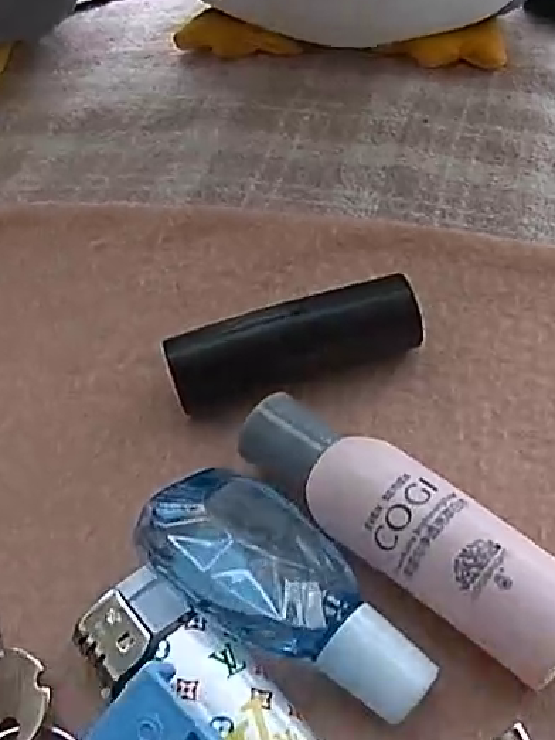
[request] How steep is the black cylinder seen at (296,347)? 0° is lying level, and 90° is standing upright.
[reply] 3 degrees
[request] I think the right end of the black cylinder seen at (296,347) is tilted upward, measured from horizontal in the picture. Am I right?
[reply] yes
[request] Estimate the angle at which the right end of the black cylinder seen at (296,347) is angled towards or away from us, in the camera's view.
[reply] away by 5 degrees
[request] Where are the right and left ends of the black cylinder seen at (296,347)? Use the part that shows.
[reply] (421,310) and (173,388)
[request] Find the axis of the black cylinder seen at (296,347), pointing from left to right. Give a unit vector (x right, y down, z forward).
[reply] x=0.95, y=-0.31, z=0.06
